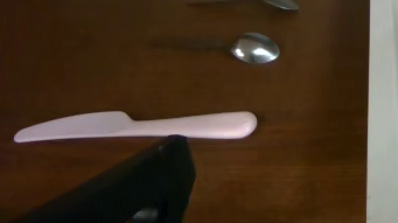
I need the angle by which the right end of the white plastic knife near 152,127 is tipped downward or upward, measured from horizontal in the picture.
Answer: 0 degrees
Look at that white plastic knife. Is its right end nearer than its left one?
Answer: Yes
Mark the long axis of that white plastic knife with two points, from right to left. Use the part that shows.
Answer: 256,127 and 17,127
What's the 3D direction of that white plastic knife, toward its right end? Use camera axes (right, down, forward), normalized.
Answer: (0.88, 0.04, -0.47)
